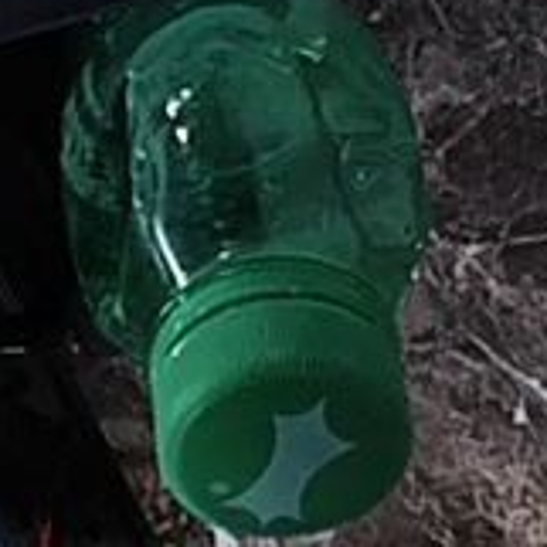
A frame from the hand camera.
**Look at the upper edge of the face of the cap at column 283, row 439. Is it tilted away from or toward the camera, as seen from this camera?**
Toward.

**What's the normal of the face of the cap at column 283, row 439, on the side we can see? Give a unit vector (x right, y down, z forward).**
(0.08, 0.43, -0.90)

